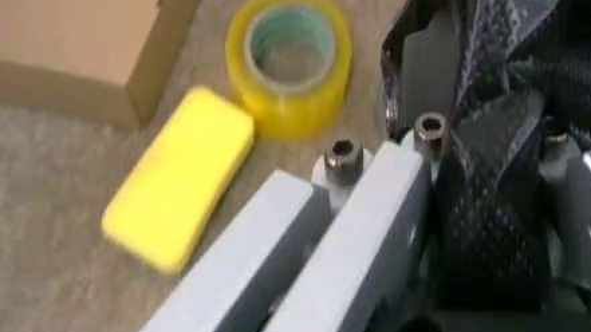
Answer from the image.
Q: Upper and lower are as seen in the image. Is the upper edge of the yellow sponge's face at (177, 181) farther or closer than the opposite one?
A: Farther.
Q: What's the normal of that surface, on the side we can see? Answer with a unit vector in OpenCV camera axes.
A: [0.01, -0.46, -0.89]
